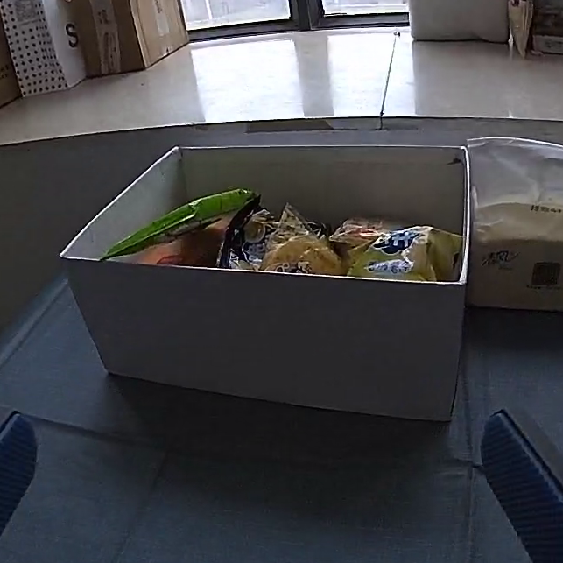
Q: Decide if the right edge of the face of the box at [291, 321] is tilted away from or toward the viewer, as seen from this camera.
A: Toward
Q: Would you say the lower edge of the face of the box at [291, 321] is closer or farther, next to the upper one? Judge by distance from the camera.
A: Farther
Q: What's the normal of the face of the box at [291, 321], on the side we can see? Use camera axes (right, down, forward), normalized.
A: (-0.29, 0.59, -0.76)
